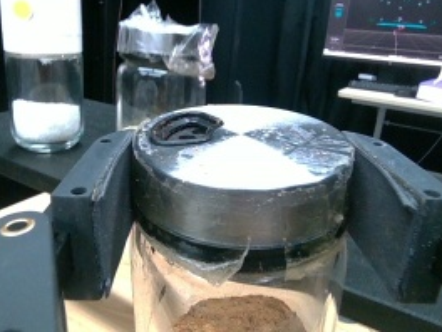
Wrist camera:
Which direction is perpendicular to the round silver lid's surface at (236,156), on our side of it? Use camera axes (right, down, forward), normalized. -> [0.04, -0.88, -0.47]
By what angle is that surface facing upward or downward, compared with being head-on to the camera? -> up by 63°
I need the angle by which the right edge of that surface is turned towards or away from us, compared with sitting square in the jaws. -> away by 1°
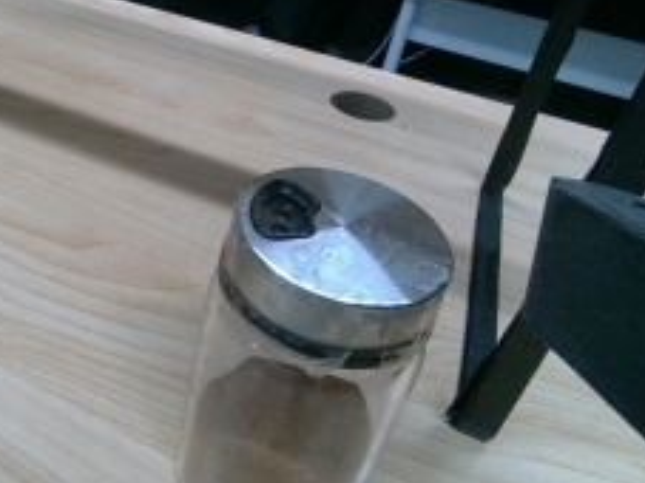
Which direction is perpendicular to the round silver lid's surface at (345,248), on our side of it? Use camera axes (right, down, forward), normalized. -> [0.24, -0.75, -0.62]
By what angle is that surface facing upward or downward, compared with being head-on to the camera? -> up by 50°
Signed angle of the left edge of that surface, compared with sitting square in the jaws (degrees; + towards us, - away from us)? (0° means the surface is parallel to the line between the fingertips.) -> 5
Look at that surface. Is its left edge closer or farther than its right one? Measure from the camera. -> closer
